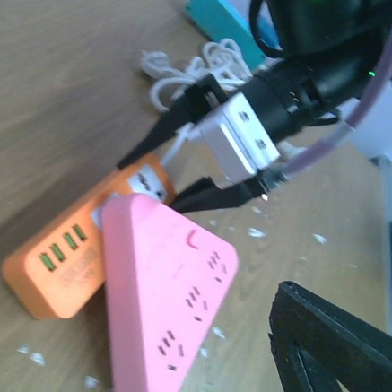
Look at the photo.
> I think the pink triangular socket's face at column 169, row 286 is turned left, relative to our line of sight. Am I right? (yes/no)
no
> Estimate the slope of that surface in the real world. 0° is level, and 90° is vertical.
20 deg
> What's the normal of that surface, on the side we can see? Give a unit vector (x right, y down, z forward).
x=0.81, y=-0.20, z=-0.56
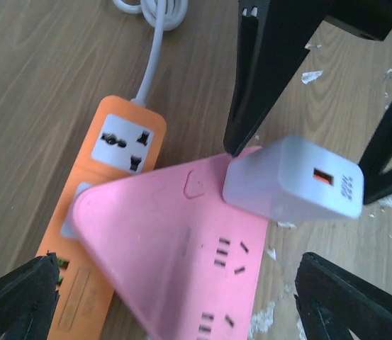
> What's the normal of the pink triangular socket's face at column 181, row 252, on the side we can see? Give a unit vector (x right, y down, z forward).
x=0.41, y=-0.23, z=-0.88
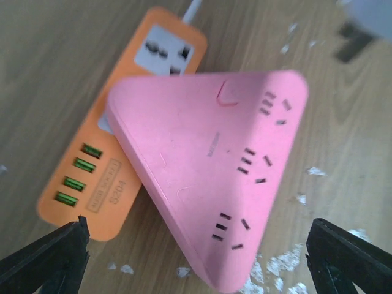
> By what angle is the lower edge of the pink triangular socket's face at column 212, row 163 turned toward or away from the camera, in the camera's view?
3 deg toward
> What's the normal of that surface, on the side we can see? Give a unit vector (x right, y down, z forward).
x=0.35, y=-0.11, z=-0.93
